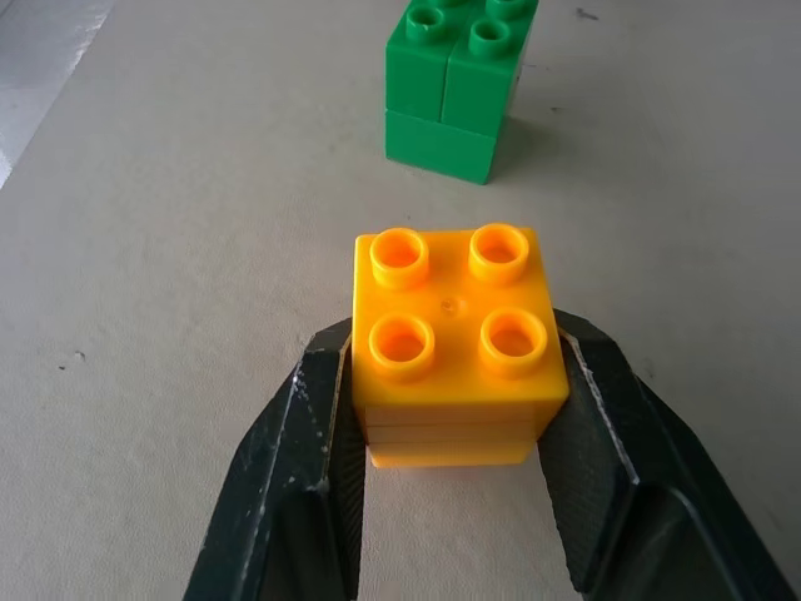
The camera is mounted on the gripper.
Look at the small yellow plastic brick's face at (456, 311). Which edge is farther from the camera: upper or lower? upper
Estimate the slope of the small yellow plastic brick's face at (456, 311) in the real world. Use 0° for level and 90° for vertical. 4 deg
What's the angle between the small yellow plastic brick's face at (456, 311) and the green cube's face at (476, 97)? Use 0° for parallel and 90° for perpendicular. 89 deg
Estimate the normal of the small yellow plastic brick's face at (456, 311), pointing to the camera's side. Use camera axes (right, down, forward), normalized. [-0.06, -0.50, -0.87]
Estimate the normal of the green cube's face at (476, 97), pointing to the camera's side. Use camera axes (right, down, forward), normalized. [-0.30, 0.83, -0.47]
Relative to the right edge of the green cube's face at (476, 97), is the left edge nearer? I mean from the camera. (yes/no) no
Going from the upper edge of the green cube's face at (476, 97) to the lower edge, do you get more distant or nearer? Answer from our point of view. more distant
